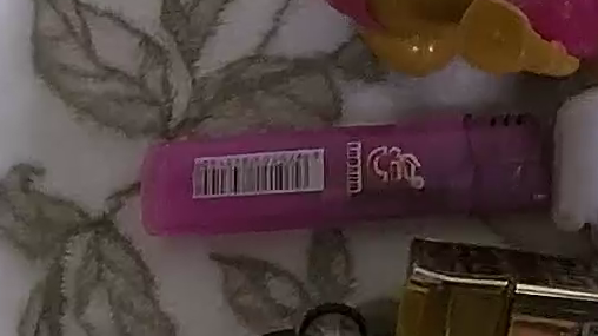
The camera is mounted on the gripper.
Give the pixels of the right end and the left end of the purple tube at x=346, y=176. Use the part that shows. x=554, y=161 and x=139, y=193
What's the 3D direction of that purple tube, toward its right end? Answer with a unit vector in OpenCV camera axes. (0.97, -0.08, -0.21)
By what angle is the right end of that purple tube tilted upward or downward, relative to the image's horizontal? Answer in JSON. {"direction": "up", "degrees": 4}
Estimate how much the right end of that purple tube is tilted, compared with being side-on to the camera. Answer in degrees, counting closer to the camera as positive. 9
